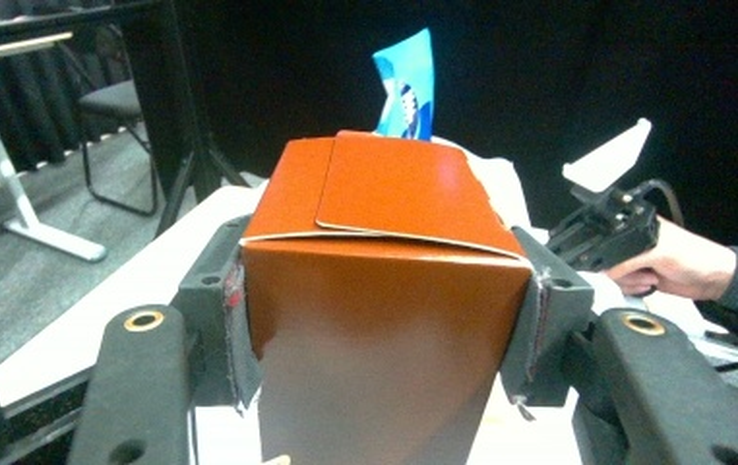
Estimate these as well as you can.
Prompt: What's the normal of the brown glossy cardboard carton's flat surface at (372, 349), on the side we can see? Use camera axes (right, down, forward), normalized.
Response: (0.03, 0.44, -0.90)

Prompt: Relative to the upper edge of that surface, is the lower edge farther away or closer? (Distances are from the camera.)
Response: farther away

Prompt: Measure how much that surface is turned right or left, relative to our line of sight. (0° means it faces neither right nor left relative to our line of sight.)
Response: 2 deg right

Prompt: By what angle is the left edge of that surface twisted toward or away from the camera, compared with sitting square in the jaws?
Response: 3 deg away

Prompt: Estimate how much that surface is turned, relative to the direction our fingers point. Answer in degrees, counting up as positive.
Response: -9

